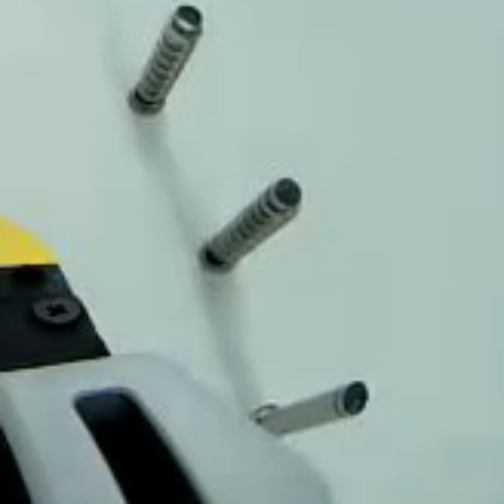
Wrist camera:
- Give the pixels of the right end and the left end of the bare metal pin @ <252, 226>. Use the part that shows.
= <298, 186> and <204, 263>
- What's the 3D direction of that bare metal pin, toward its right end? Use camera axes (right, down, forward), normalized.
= [0.47, -0.32, -0.82]
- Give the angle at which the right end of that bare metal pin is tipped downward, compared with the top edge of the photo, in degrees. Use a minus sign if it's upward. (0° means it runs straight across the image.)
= -39
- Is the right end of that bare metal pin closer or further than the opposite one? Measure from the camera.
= closer
